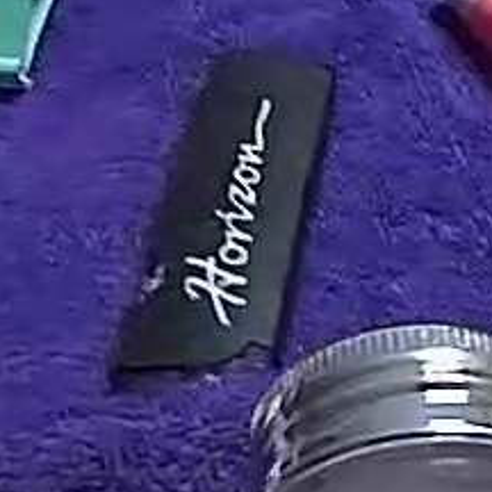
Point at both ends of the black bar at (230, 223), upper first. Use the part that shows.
(283, 51) and (180, 396)

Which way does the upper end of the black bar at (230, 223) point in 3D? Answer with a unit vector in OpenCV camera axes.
(0.19, -0.69, 0.69)

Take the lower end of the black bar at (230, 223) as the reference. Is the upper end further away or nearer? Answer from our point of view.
Further away.

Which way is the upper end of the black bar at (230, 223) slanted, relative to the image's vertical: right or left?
Right.

